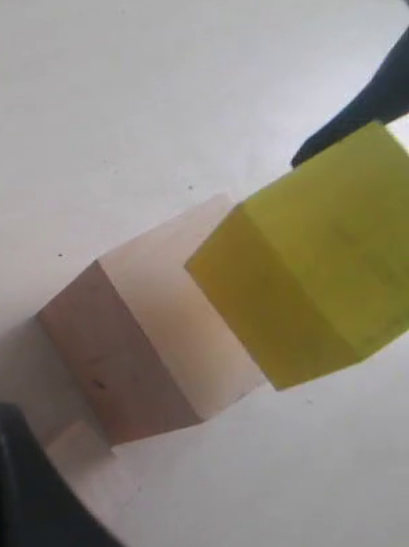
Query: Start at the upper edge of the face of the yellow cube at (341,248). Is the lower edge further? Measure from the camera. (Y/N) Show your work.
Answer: Normal (right, down, forward): x=-0.08, y=-0.16, z=-0.98
Result: N
